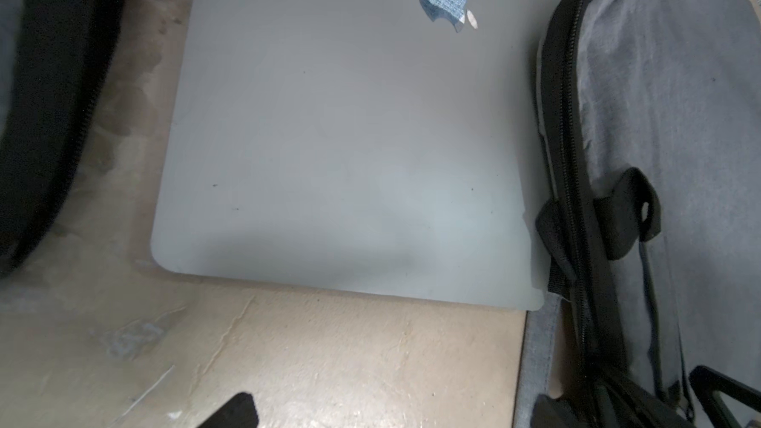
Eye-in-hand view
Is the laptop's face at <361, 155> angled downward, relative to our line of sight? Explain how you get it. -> Normal (right, down, forward): x=0.34, y=-0.09, z=-0.94
Result: nope
